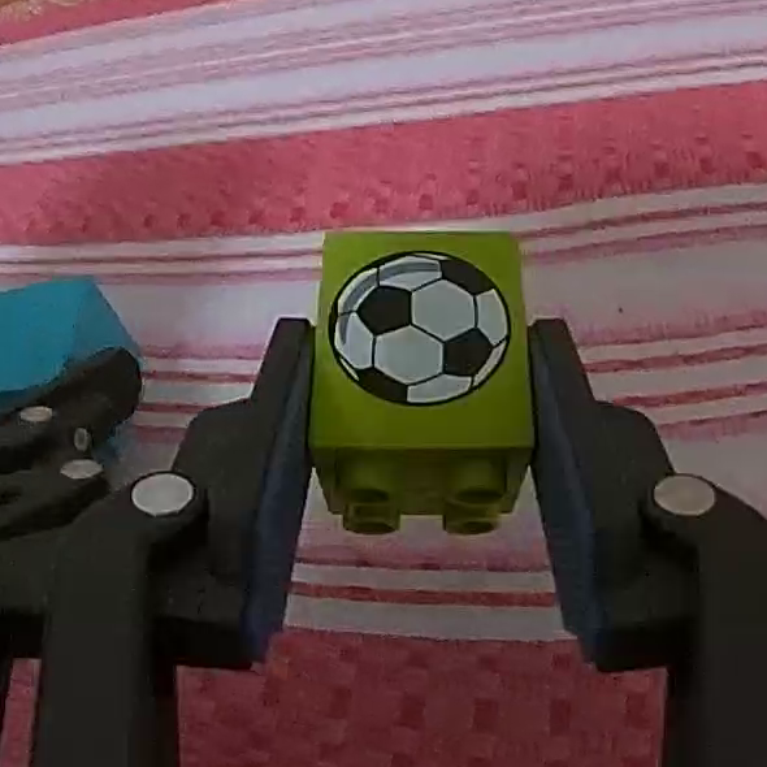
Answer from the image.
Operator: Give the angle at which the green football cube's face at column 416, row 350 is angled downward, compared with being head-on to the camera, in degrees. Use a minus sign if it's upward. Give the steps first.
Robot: Normal (right, down, forward): (-0.07, -0.44, -0.89)
Result: -29
